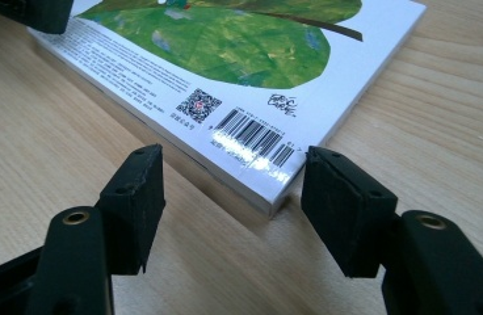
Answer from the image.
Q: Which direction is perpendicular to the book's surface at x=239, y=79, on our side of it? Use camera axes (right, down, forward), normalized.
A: x=-0.01, y=-0.48, z=-0.88
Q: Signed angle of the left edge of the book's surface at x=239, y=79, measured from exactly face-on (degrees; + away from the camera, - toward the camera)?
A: 2
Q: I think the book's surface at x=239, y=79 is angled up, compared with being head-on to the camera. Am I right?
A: Yes
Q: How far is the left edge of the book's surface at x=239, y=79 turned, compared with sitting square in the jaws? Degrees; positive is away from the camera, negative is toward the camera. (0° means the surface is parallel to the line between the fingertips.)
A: 7
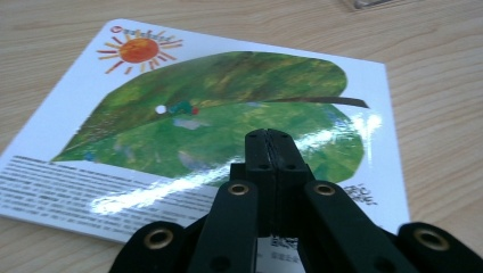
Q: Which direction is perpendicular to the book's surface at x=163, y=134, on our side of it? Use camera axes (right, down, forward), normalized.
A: x=0.06, y=-0.50, z=-0.87
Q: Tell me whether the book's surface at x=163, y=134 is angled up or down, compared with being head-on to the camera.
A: Up
